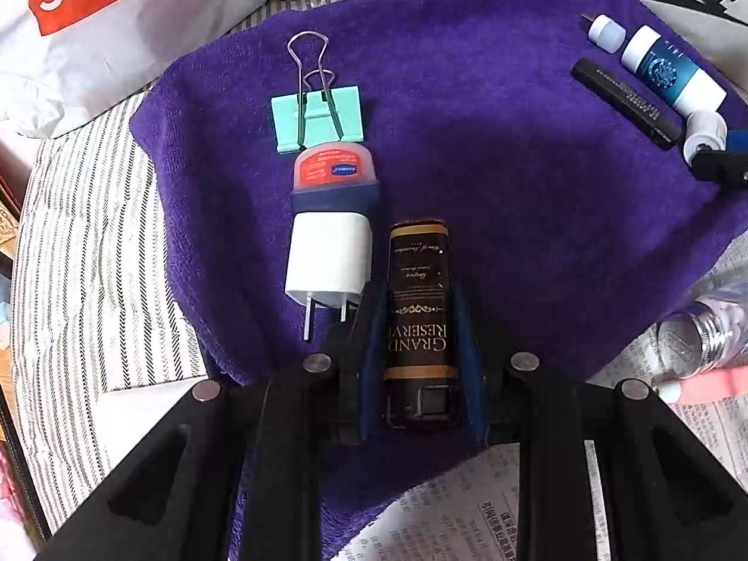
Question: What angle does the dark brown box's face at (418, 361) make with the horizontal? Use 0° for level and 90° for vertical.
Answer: 10 degrees

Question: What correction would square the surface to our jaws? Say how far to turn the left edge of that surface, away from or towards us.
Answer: turn it towards us by 7 degrees

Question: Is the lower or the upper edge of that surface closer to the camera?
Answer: lower

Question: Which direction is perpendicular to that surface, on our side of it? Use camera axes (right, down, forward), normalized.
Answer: x=-0.22, y=-0.36, z=-0.91

